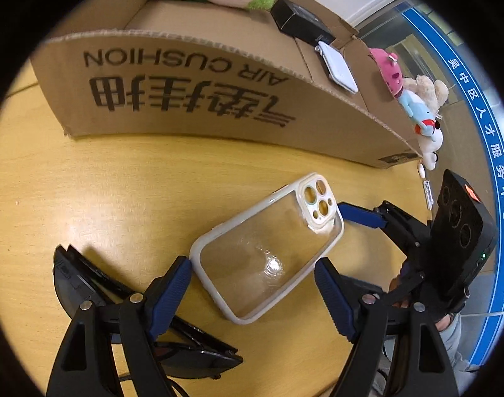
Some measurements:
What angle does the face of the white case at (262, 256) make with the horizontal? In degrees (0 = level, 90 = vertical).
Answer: 0°
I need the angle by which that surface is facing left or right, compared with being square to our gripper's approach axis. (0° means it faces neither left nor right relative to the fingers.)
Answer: Right by 29°
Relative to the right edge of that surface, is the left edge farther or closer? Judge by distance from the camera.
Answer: Closer
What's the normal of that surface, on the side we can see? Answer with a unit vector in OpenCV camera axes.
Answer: x=0.45, y=-0.20, z=-0.87
